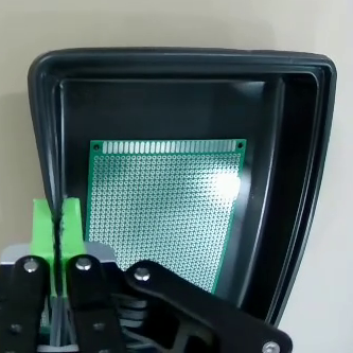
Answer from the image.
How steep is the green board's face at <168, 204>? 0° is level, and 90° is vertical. 1 degree
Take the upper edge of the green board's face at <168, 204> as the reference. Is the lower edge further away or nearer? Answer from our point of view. further away
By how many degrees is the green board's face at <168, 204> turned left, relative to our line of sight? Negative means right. -22
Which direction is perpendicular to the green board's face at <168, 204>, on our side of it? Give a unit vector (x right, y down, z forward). x=0.36, y=0.37, z=-0.86
